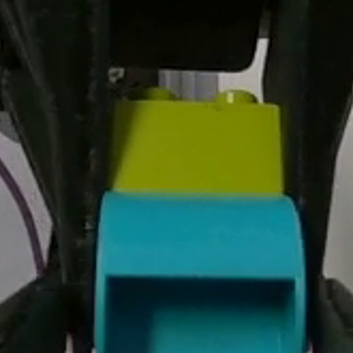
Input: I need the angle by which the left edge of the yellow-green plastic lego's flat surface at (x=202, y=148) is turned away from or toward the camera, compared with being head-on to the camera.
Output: 3° toward
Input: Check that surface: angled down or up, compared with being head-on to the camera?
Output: Up
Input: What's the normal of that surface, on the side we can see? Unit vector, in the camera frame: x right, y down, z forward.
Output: (0.01, -0.48, -0.88)
